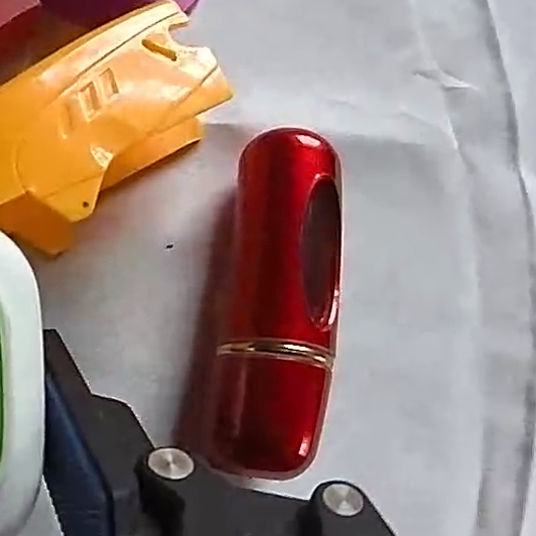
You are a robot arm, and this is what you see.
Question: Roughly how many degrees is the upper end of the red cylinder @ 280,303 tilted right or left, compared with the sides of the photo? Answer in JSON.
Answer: {"direction": "right", "degrees": 6}

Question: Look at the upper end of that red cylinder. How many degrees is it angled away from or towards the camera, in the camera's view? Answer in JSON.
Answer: {"direction": "away", "degrees": 17}

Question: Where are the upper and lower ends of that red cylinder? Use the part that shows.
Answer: 288,128 and 251,476

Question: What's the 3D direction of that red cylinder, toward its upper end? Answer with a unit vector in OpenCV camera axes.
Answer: x=0.08, y=-0.95, z=0.32

